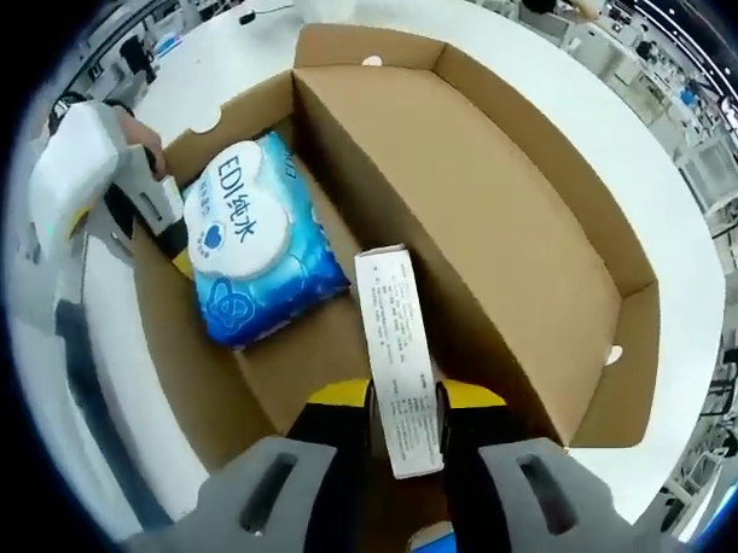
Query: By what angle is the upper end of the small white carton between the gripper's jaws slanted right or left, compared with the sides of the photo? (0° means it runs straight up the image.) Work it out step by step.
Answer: Ends: upper column 381, row 247; lower column 421, row 476
Result: 10 degrees left
